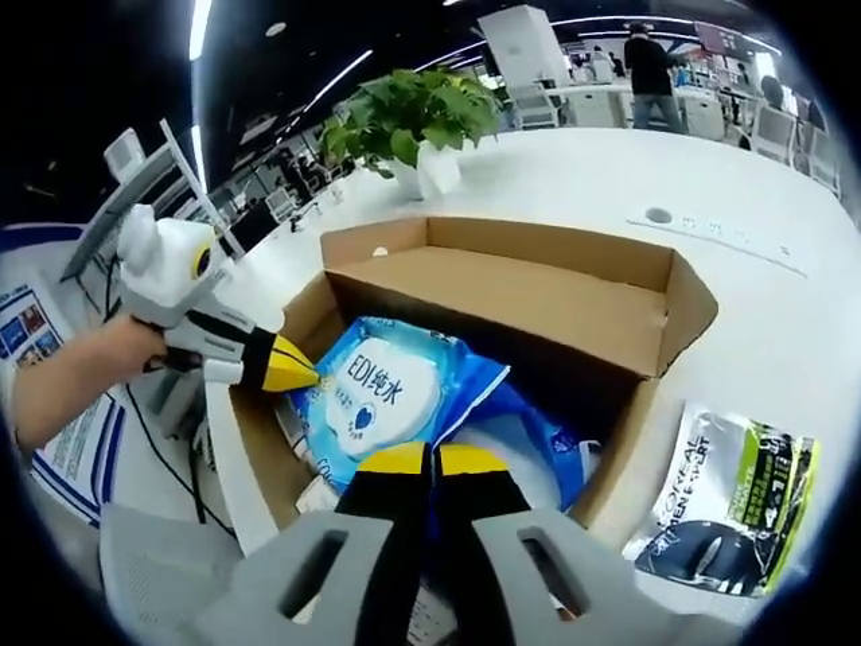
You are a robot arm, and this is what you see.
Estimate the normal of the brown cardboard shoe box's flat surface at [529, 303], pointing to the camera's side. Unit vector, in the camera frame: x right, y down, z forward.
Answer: [-0.06, -0.90, -0.43]
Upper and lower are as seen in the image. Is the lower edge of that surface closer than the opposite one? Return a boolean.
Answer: true
